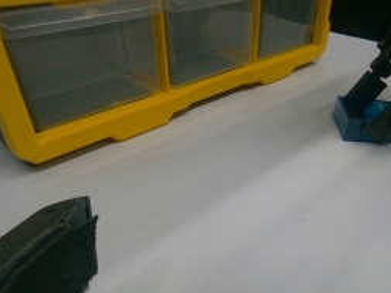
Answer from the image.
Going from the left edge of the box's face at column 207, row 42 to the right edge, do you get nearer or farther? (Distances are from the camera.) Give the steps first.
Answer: Normal (right, down, forward): [0.66, 0.40, -0.63]
Result: Farther.
